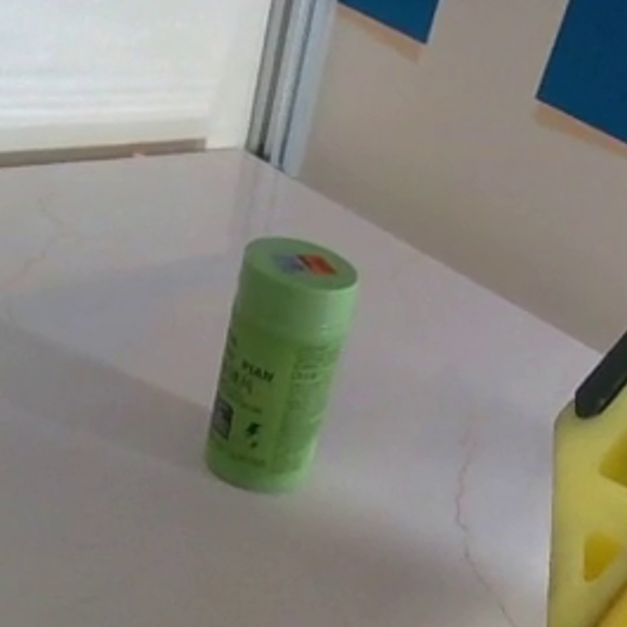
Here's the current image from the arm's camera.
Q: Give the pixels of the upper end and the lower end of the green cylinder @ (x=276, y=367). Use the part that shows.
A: (x=305, y=242) and (x=249, y=489)
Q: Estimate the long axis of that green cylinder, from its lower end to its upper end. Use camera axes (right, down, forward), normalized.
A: x=0.23, y=-0.89, z=-0.41
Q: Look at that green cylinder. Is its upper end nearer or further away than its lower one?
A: nearer
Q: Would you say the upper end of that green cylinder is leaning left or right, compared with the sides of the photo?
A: right
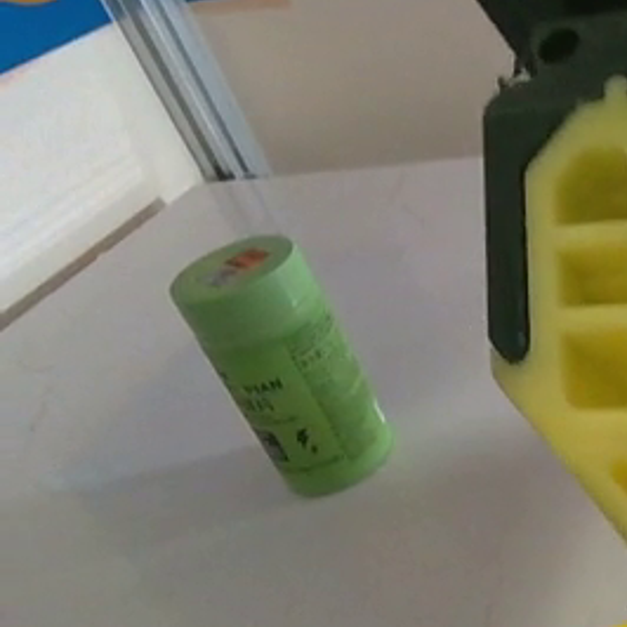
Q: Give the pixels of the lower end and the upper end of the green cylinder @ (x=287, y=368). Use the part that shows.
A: (x=359, y=480) and (x=212, y=251)
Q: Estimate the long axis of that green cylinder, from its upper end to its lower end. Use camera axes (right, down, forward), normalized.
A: x=0.43, y=0.80, z=0.42
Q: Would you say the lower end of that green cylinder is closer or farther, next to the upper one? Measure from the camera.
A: farther
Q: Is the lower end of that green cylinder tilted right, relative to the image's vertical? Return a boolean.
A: true
